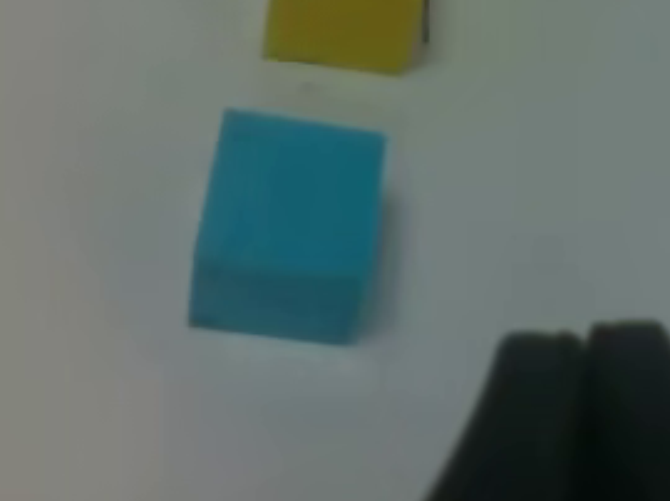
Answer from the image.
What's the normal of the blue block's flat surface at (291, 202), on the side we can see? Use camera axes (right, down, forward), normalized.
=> (0.11, -0.46, -0.88)
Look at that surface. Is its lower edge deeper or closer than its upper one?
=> Closer
